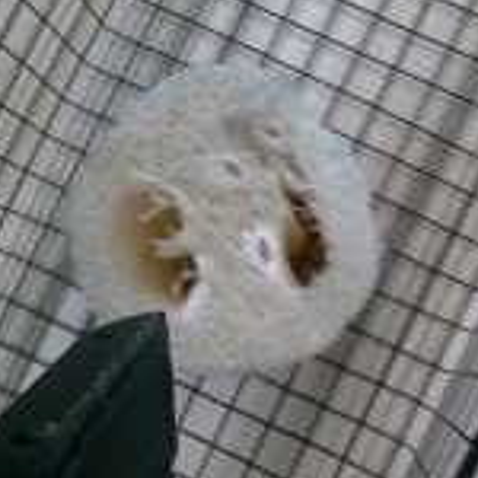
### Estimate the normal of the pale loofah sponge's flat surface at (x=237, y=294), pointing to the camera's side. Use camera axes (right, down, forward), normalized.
x=-0.21, y=0.12, z=-0.97

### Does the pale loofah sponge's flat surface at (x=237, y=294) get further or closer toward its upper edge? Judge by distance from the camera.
Closer

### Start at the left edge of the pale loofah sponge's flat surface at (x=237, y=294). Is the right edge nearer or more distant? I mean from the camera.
Nearer

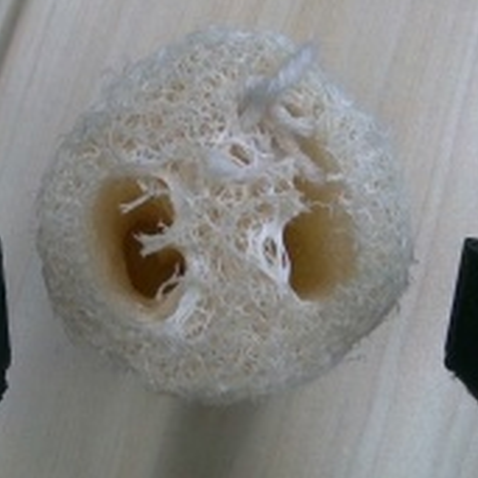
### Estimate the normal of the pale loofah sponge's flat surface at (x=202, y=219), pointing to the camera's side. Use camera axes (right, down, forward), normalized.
x=-0.02, y=0.14, z=-0.99

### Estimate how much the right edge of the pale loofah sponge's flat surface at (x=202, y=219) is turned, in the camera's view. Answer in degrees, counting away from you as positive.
-5

